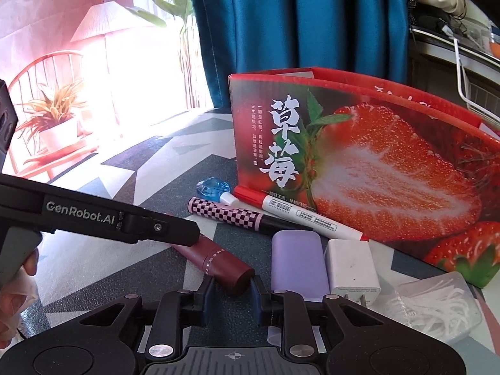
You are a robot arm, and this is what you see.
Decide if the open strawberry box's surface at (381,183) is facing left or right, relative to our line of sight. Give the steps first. Normal (right, down, forward): (-0.56, 0.45, -0.70)
Result: left
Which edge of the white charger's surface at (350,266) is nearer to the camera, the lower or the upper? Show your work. Normal (right, down, forward): (-0.06, -0.85, -0.52)
Result: the lower edge
